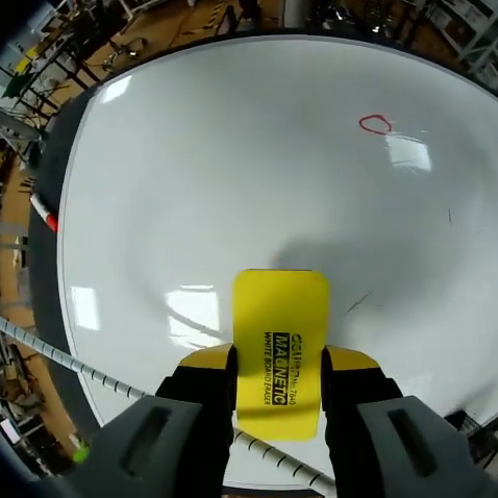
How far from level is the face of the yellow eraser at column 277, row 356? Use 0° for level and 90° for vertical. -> 4°
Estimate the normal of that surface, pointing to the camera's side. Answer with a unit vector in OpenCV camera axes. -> x=-0.16, y=-0.12, z=-0.98
